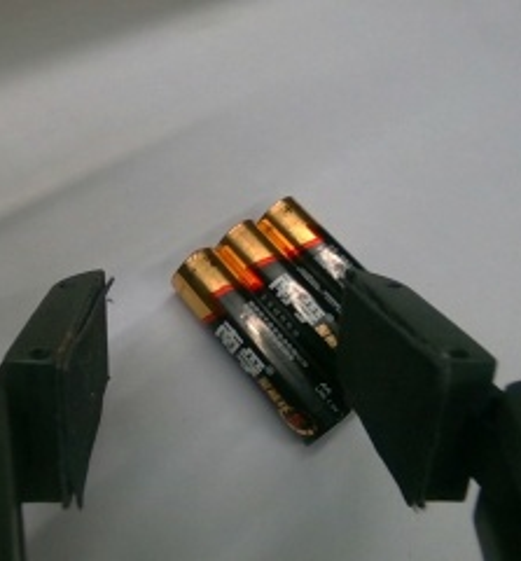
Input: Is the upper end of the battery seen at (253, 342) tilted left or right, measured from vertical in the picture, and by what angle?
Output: 38° left
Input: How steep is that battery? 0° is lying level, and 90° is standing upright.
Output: 1°
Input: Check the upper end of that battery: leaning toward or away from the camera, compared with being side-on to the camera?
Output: away from the camera
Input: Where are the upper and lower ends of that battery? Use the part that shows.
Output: (187, 257) and (324, 432)
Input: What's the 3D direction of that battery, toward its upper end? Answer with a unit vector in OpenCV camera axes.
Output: [-0.62, -0.75, 0.24]
